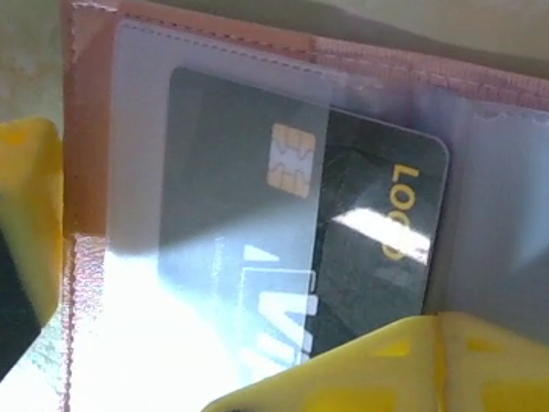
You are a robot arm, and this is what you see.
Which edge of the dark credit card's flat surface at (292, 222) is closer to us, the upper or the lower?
the upper edge

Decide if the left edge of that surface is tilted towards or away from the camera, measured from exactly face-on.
away from the camera

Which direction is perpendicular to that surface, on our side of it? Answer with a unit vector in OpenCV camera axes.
(-0.60, 0.26, -0.75)

